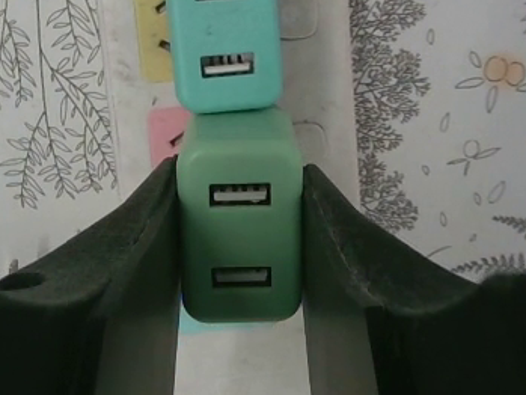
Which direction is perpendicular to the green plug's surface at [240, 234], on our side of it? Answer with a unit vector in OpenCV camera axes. [0.05, 0.32, -0.95]
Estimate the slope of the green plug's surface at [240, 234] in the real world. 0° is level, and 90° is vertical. 3°.
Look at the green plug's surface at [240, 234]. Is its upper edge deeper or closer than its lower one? Closer.
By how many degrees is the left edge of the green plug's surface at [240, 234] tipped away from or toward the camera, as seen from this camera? 1° toward.
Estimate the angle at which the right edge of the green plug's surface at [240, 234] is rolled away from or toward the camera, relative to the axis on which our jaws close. 2° away.
